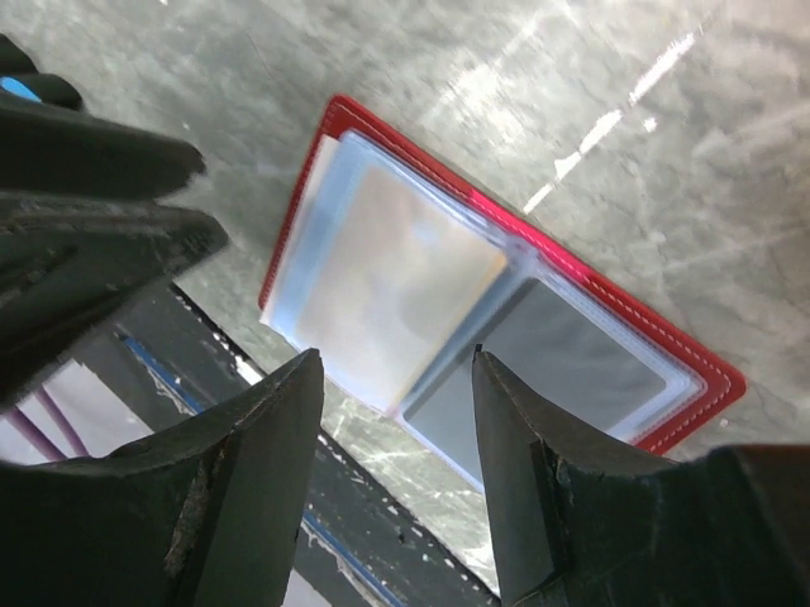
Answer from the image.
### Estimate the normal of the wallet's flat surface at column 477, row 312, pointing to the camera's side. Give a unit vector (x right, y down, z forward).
x=-0.42, y=0.43, z=-0.80

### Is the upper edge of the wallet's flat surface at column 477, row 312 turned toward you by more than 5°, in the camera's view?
Yes.

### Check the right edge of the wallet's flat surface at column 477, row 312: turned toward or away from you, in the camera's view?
Toward.

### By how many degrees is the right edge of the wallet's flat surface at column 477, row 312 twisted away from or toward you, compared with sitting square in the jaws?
23° toward.

